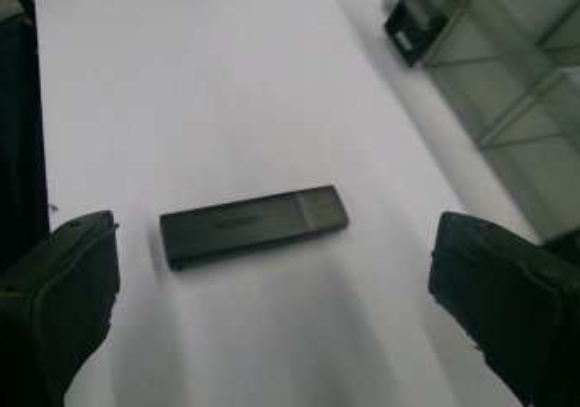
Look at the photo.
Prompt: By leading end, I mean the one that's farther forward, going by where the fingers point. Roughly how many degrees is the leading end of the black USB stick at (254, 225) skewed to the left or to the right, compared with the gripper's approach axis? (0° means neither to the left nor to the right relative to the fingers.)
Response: 75° right.

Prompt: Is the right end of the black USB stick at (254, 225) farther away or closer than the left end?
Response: Farther away.

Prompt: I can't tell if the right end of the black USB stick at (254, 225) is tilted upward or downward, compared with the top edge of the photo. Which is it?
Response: Up.

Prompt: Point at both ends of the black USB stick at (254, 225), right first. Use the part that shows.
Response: (345, 206) and (164, 243)

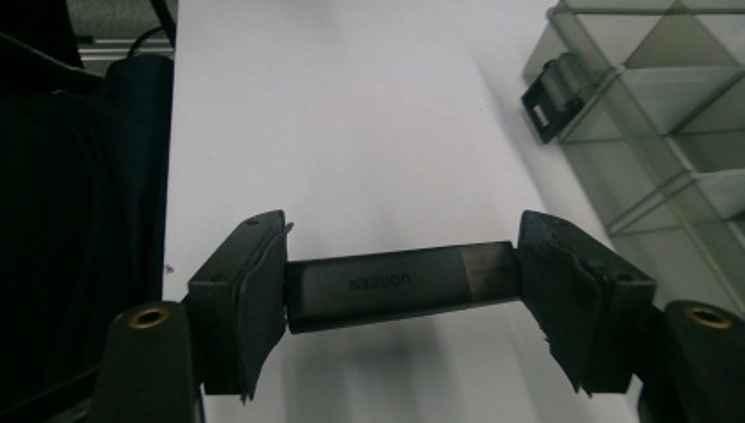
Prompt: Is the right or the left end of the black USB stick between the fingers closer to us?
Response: Left.

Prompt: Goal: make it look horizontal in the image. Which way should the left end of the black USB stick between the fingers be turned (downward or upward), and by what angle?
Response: Turn it 8° up.

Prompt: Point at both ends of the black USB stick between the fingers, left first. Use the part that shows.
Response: (286, 302) and (516, 268)

